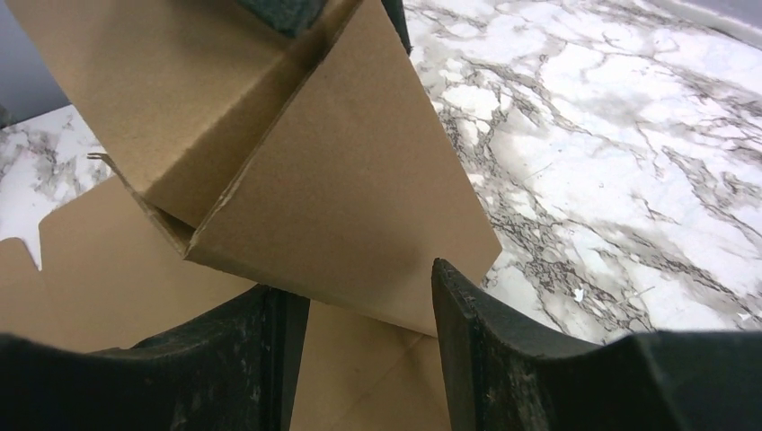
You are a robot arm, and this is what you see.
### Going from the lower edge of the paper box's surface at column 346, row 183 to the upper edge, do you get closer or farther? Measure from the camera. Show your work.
Normal (right, down, forward): x=0.75, y=0.38, z=-0.54
Result: Closer.

